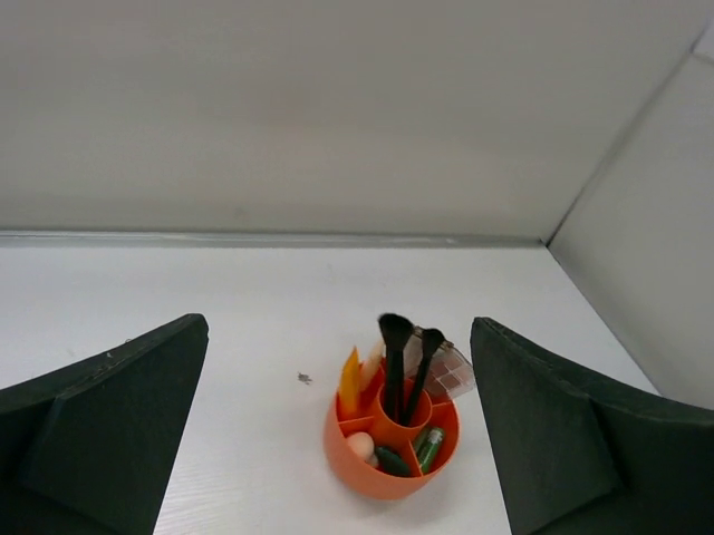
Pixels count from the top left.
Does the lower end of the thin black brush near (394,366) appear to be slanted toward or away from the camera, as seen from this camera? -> away
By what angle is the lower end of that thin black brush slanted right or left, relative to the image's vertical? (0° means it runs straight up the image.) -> left by 3°
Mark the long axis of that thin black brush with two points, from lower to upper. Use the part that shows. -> (391,421) and (396,313)
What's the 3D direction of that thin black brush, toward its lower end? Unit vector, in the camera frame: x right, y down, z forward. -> [-0.01, 0.93, 0.36]
